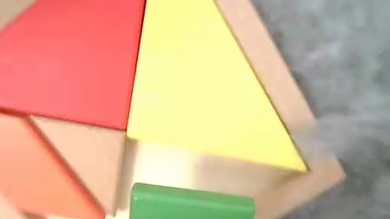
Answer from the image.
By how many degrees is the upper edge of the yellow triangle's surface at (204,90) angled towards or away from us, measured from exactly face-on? towards by 5°
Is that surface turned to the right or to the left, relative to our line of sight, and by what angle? right by 7°
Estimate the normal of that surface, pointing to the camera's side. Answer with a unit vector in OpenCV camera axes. (0.11, 0.13, -0.99)
